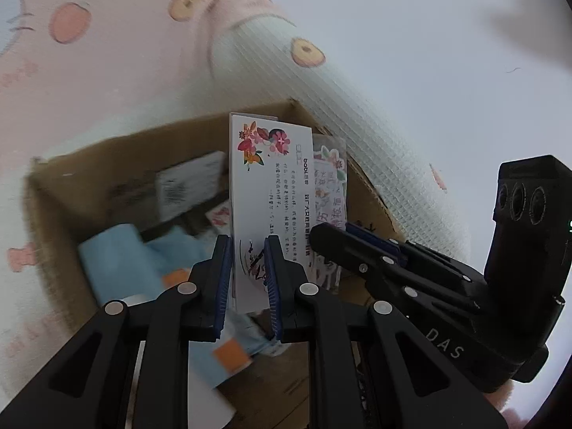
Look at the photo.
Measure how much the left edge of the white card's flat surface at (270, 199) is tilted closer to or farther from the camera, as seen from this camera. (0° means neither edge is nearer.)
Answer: Closer by 28 degrees.
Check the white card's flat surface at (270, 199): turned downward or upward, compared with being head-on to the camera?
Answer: Up.
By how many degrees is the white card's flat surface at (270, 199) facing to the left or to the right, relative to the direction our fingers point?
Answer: Right by 25 degrees.
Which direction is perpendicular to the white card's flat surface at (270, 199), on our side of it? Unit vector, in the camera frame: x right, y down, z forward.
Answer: (0.52, -0.08, -0.85)
